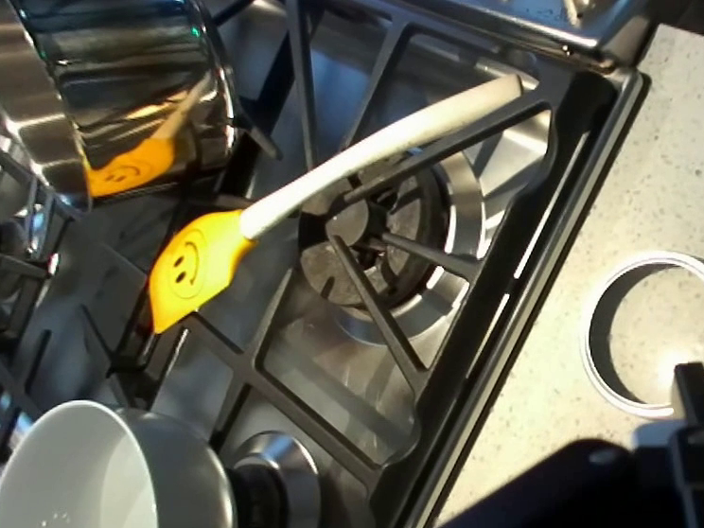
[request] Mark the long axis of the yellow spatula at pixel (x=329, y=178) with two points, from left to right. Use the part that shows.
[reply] (x=124, y=297) and (x=514, y=71)
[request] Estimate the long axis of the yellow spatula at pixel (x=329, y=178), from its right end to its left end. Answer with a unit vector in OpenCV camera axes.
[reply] x=-0.72, y=0.40, z=0.56
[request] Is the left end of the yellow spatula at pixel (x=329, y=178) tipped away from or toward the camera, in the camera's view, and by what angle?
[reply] 35° away
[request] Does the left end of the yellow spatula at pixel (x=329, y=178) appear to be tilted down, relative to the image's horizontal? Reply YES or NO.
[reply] YES
